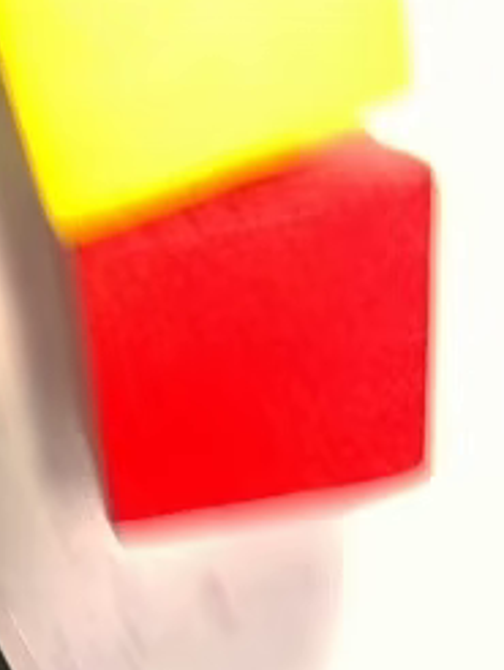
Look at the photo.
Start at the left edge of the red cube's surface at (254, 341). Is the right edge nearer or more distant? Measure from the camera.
More distant
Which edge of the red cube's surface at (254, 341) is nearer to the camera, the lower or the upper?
Upper
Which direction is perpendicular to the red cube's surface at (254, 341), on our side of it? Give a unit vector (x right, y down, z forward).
(0.22, 0.31, -0.93)
